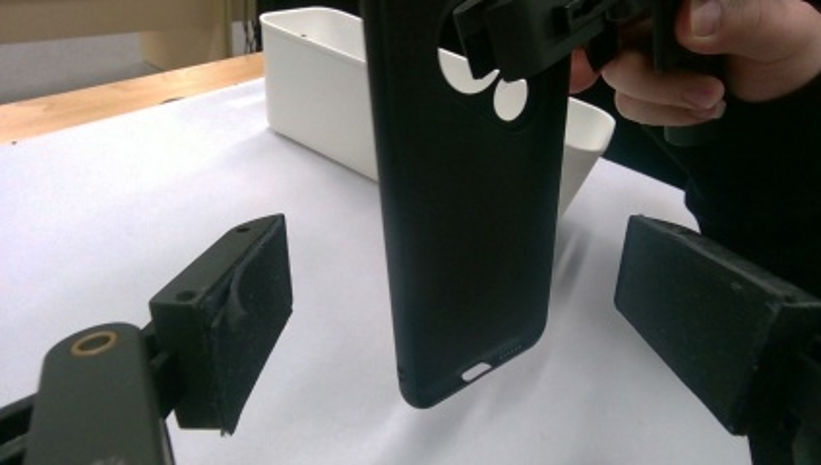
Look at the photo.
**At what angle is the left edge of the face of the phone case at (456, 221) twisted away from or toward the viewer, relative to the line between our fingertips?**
32° toward

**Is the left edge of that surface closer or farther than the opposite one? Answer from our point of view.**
Closer

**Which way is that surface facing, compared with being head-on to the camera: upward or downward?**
Down

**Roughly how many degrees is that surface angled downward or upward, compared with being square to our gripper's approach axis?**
3° down

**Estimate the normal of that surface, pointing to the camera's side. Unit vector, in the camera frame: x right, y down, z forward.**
x=0.53, y=0.32, z=-0.79

